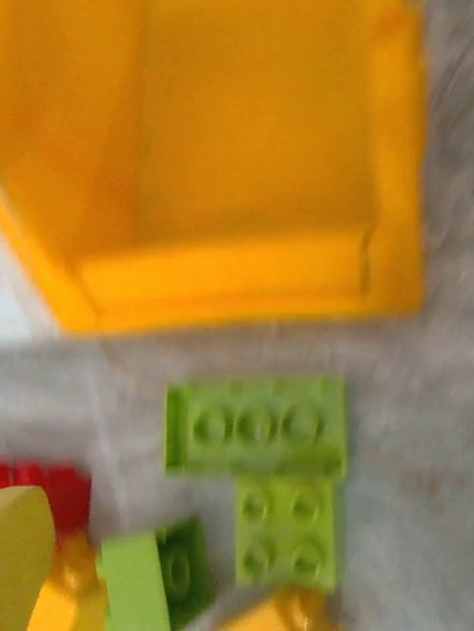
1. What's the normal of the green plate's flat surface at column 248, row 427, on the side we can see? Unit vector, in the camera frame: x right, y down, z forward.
x=-0.36, y=-0.14, z=-0.92
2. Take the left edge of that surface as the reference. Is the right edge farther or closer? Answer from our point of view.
Closer.
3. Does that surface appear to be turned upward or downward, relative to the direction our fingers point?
Upward.
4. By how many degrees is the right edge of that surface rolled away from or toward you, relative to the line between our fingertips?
Toward me by 15 degrees.
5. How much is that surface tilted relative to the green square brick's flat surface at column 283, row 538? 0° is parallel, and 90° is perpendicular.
4 degrees.
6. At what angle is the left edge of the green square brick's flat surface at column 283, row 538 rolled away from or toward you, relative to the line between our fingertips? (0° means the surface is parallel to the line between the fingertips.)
Away from me by 13 degrees.
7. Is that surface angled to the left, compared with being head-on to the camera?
Yes.
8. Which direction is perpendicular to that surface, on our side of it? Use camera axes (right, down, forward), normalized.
x=-0.32, y=-0.20, z=-0.93
